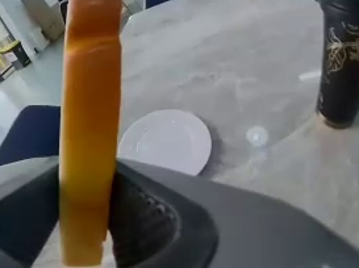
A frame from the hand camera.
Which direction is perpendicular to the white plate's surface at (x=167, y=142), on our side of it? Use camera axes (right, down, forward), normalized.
x=-0.19, y=-0.59, z=-0.78

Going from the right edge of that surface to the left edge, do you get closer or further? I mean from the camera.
further

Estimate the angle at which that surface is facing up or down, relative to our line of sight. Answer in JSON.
{"direction": "up", "degrees": 35}

